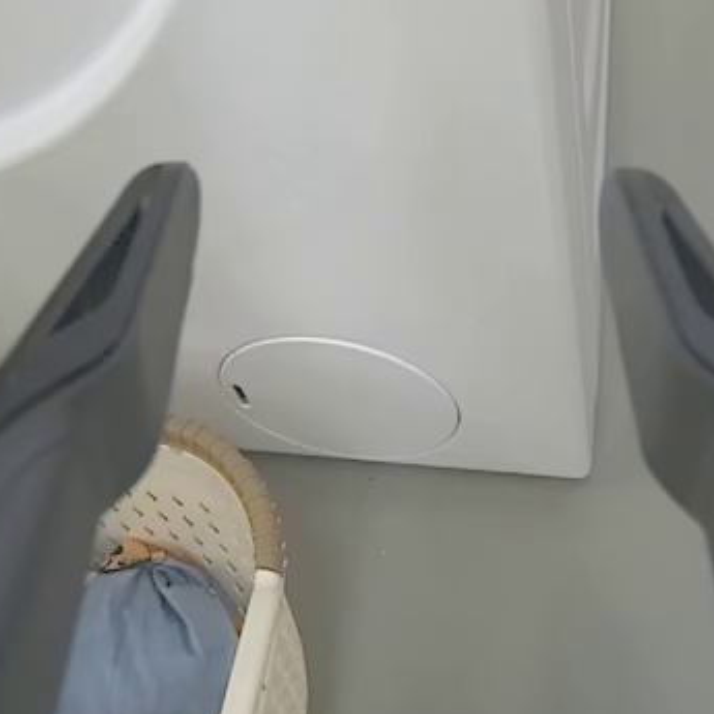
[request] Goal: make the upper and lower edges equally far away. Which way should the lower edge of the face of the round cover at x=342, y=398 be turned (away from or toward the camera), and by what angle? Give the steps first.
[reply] Normal (right, down, forward): [-0.19, 0.85, -0.50]
Result: turn it 62 degrees toward the camera
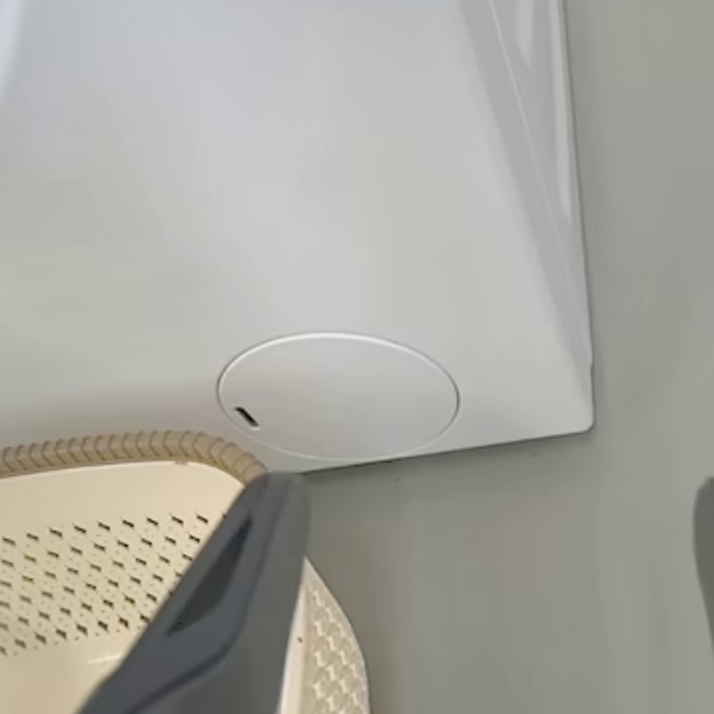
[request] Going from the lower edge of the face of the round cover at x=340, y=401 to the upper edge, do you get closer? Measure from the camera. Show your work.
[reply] Normal (right, down, forward): [-0.06, 0.81, -0.58]
Result: yep
